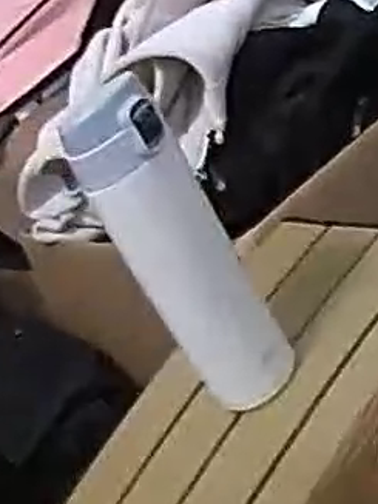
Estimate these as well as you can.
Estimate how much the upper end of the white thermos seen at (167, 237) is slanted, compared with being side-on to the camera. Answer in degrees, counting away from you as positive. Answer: -26
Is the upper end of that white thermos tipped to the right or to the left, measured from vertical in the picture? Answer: Left
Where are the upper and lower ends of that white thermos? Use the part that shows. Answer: (79, 69) and (269, 400)
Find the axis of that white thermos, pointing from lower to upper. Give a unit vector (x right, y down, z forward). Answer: (-0.48, -0.75, -0.45)
